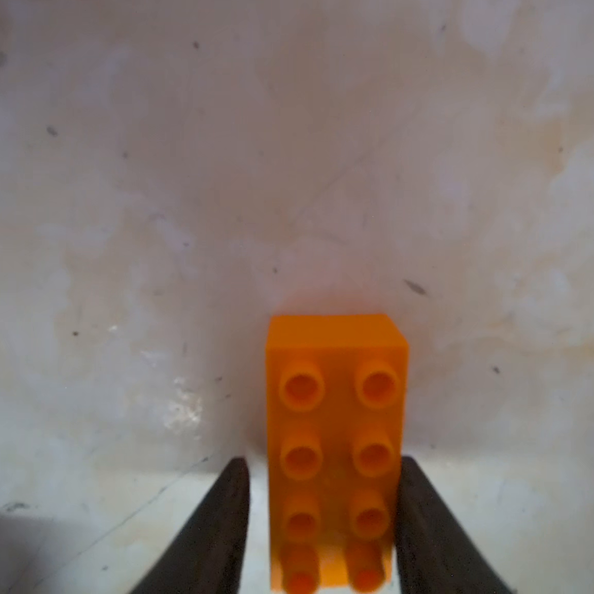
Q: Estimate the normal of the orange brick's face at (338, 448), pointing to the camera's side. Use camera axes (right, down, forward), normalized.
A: x=0.00, y=0.20, z=-0.98
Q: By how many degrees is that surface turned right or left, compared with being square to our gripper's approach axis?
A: right by 4 degrees
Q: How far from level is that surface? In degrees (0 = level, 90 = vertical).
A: 5 degrees
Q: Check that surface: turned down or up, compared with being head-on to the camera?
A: down
